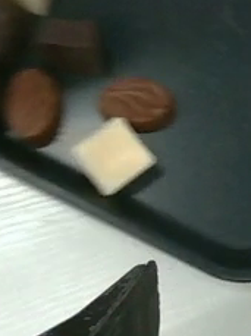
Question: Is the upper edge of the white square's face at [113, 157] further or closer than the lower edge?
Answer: further

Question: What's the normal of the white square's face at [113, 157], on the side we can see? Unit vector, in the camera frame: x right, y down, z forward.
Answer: [-0.12, -0.13, -0.98]

